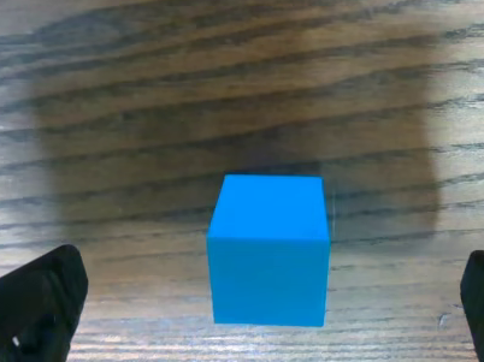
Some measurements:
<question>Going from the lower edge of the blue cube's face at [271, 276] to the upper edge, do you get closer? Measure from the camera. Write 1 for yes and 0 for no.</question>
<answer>1</answer>
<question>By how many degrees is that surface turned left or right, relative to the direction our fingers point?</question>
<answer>2 degrees left</answer>
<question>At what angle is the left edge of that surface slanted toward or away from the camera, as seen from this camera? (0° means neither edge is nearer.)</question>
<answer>4 degrees away from the camera</answer>
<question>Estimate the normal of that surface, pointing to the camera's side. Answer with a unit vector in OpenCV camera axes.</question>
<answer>x=-0.11, y=0.45, z=-0.88</answer>
